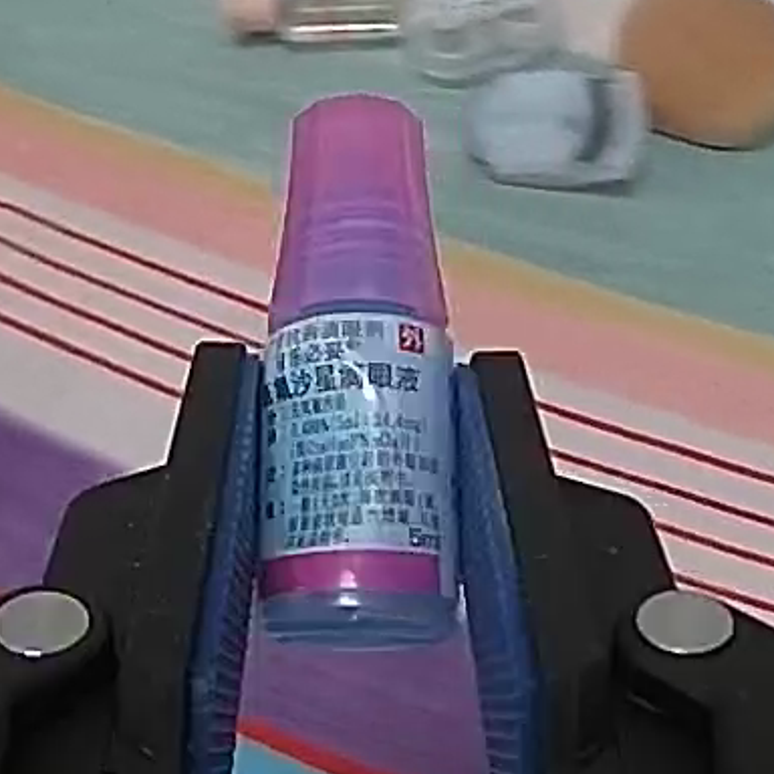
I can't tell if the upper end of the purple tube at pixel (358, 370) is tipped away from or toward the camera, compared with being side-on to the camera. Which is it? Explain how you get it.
Ends: upper (351, 95); lower (364, 643)
Axis, lower to upper (right, down, forward): [-0.03, -0.81, 0.58]
Result: Away from the camera
